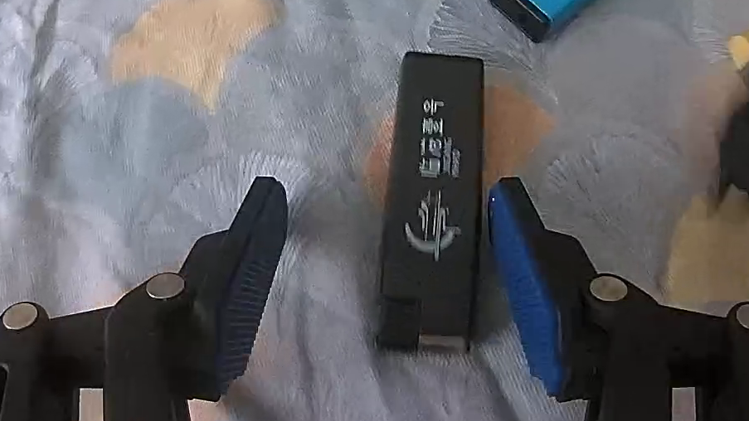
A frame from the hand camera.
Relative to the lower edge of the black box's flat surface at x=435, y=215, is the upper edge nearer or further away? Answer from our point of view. further away
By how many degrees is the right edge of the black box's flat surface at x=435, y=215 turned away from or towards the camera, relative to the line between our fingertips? towards the camera by 1 deg
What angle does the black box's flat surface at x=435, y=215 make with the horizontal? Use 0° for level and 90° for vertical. 2 deg
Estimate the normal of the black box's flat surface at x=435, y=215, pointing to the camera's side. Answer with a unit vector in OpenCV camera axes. (-0.02, -0.27, -0.96)
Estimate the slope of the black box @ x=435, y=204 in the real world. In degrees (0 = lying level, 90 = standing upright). 1 deg
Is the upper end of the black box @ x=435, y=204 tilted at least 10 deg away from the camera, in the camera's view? yes
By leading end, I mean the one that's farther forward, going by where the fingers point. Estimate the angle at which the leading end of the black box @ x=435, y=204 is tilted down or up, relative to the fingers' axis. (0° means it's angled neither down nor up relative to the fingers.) up by 42 deg
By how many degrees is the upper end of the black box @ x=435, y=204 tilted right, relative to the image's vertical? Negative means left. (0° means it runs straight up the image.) 3
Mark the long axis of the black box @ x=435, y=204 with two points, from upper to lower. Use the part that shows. x=440, y=53 and x=426, y=354
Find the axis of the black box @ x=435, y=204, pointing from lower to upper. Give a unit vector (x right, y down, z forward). (0.09, -0.96, 0.27)
